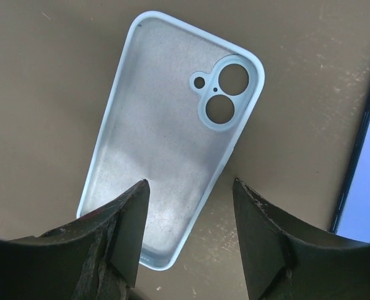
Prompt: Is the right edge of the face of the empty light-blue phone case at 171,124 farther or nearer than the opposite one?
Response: Nearer.

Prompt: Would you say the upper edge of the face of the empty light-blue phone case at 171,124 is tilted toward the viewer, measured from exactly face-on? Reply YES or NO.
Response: YES

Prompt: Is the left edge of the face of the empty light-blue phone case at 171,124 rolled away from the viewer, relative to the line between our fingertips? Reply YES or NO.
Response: YES

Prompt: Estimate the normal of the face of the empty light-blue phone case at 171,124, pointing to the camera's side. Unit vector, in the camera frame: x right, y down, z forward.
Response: x=-0.22, y=0.29, z=-0.93

